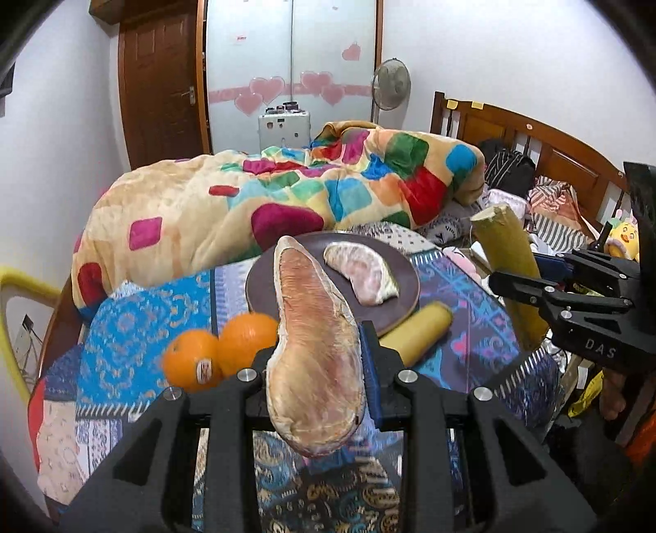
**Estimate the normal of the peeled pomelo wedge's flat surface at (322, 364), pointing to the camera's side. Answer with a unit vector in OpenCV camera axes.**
x=0.40, y=-0.71, z=-0.58

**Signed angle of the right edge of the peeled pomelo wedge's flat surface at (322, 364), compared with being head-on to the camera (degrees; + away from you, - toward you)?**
25

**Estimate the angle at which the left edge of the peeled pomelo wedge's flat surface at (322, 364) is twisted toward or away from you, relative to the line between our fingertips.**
Toward by 23 deg

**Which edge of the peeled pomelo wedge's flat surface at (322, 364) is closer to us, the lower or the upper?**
Lower

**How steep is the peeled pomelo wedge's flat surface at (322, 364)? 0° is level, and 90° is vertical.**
24 deg

